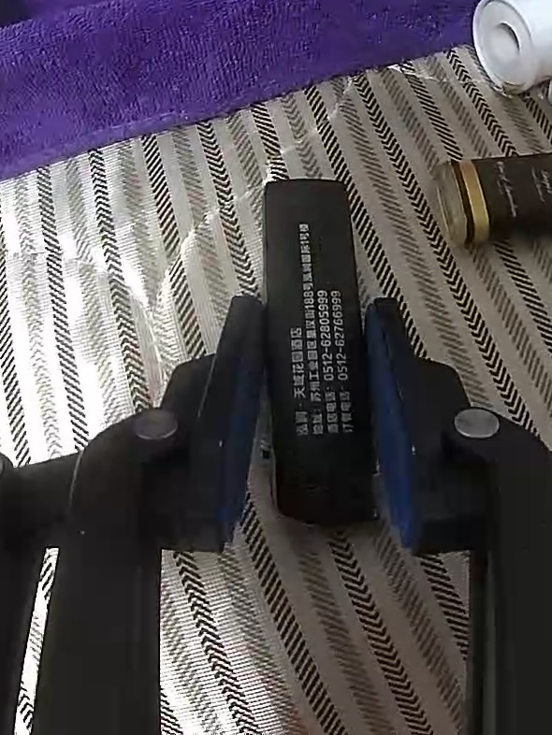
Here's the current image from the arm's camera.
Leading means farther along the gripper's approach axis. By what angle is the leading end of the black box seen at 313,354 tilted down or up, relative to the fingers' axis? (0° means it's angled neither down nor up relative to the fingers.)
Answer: Up by 41°
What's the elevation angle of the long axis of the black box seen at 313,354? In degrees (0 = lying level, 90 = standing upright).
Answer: 1°
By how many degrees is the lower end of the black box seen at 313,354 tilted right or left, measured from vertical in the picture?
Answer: Right by 4°
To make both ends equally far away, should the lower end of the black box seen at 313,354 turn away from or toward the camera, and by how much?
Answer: Turn it away from the camera by 17°
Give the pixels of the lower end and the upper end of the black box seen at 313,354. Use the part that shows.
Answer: 327,528 and 300,178
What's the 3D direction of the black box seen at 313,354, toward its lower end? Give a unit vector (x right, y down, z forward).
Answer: x=0.05, y=0.97, z=-0.24
